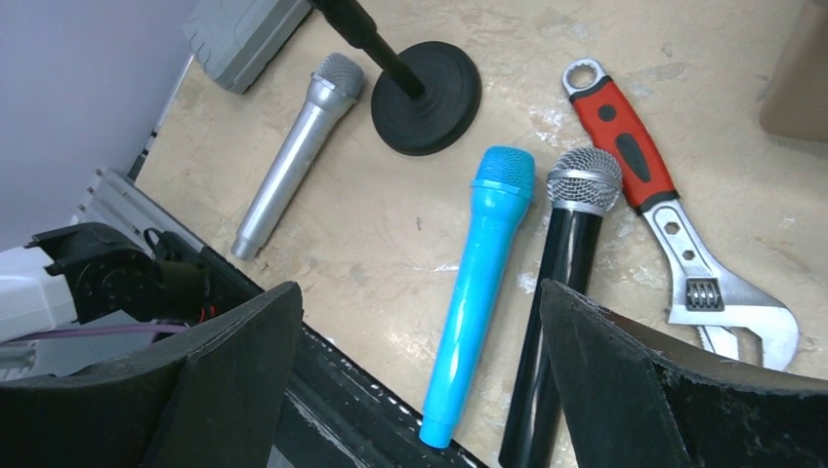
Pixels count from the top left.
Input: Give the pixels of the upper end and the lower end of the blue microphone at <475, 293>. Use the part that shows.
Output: <516, 148> and <431, 446>
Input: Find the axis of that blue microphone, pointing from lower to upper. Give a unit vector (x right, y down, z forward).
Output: (0.26, -0.96, -0.03)
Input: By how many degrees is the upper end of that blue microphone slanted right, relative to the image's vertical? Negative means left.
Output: 16
